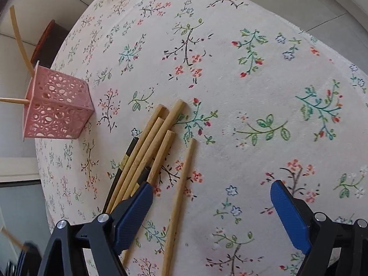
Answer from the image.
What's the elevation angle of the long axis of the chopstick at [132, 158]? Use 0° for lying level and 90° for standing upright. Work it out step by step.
Ends: lower [107, 213]; upper [162, 105]
Axis, upper to lower (right, down, forward): x=-0.54, y=0.81, z=0.22
Up: x=-0.43, y=-0.04, z=-0.90
Result: 0 degrees

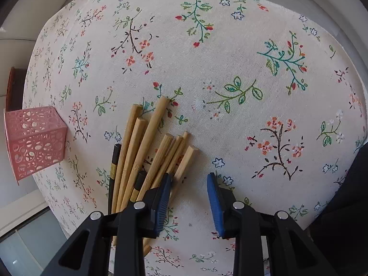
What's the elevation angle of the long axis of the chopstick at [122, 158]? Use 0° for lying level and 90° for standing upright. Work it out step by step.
Ends: upper [137, 104]; lower [113, 213]
Axis, lower to upper (right, down, forward): x=0.37, y=-0.89, z=-0.27
Up: x=-0.27, y=0.19, z=-0.94
Result: 1 degree

